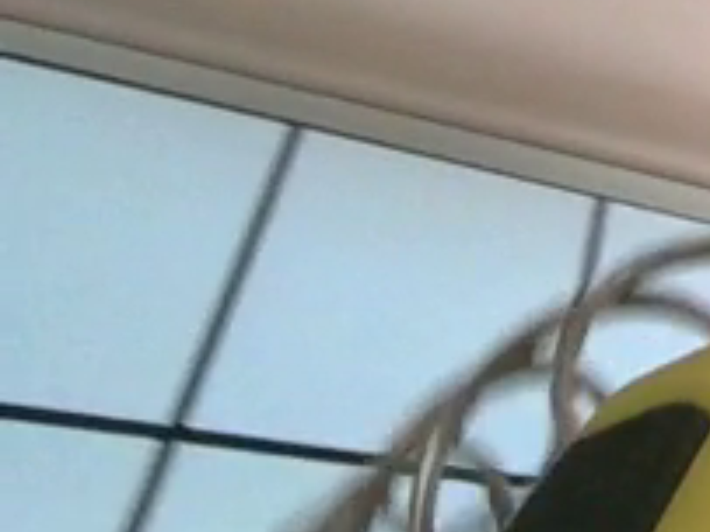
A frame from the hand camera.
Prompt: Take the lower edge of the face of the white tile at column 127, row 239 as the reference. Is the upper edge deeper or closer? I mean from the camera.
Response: deeper

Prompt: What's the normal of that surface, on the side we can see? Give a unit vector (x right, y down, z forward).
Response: [0.21, -0.47, -0.86]

